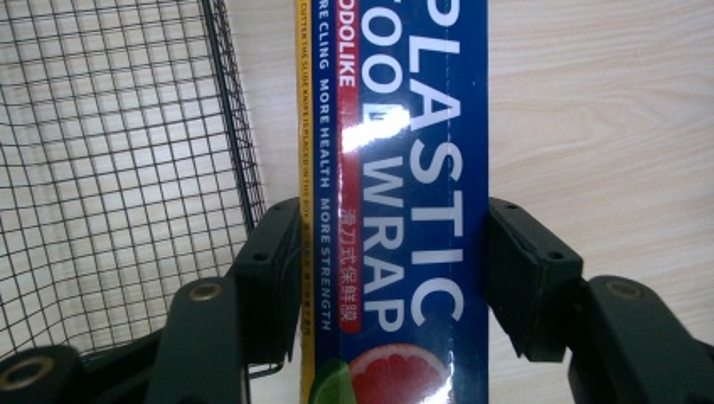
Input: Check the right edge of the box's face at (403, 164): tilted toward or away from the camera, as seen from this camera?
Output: Away.
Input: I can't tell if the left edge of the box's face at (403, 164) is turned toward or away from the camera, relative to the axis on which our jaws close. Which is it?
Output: Toward.
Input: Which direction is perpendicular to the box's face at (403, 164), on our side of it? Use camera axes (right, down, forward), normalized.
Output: (0.20, -0.05, -0.98)
